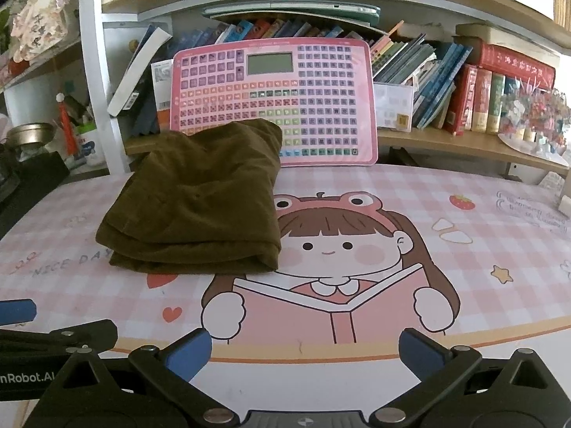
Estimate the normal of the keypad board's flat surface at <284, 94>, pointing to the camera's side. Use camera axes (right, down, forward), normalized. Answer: x=0.02, y=0.15, z=-0.99
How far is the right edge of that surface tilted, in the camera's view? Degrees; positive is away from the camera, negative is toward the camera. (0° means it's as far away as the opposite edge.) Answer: 1
